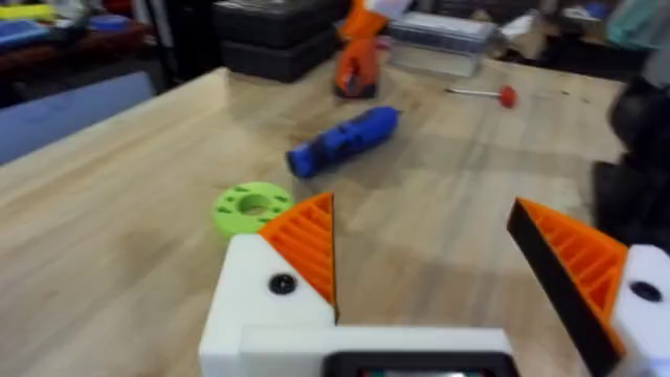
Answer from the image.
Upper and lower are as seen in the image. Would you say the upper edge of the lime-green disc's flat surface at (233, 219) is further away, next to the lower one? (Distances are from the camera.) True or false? True
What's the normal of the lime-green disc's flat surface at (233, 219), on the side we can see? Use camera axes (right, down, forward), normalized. x=-0.01, y=-0.79, z=-0.61
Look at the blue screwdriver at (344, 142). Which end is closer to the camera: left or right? Left
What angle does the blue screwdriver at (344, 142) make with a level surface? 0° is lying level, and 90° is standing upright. 3 deg
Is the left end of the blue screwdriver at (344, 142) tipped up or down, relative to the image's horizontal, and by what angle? 27 deg down
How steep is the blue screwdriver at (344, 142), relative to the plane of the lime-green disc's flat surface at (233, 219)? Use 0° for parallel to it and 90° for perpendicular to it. 1 deg
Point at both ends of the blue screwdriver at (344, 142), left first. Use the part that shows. (290, 170) and (400, 113)
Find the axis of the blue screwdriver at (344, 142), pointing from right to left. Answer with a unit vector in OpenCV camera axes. x=-0.74, y=0.43, z=-0.51
